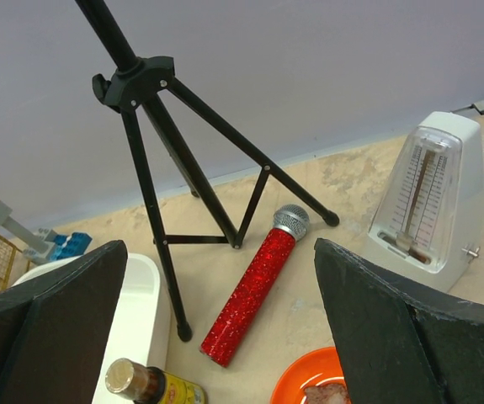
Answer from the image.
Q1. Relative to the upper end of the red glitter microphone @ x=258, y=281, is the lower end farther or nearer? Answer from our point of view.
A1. Nearer

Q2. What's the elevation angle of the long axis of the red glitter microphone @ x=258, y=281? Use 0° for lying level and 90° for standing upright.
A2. 3°

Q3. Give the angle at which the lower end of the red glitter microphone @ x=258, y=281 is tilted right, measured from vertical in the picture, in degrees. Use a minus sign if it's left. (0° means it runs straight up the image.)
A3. -30

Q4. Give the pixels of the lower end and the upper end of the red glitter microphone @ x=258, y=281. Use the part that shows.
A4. x=213, y=360 and x=300, y=207

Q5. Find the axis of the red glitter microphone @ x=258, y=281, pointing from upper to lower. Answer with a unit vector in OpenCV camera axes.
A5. (-0.50, 0.77, -0.39)

